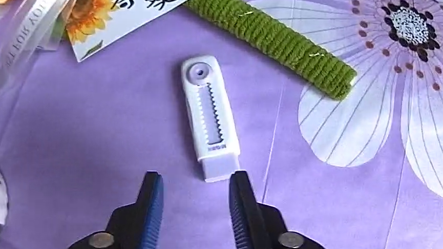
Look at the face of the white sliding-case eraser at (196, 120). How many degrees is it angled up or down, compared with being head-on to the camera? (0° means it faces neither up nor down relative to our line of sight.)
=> 23 deg up
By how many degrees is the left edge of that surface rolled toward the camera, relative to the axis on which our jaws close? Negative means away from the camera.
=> -8
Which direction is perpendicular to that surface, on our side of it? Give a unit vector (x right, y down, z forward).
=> (-0.07, -0.37, -0.93)
